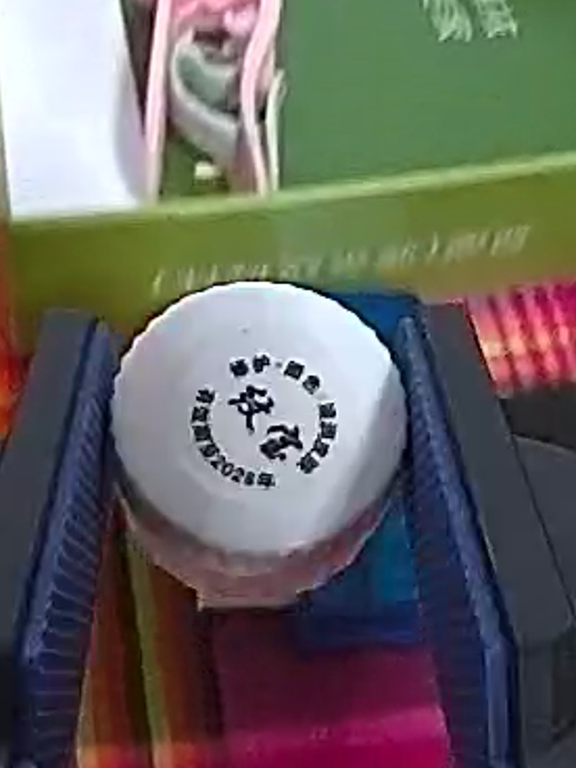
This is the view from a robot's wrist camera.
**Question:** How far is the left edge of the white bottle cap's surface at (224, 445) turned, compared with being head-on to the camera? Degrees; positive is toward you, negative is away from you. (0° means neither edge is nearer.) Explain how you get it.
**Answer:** Normal (right, down, forward): (0.05, -0.28, -0.96)
Result: 0

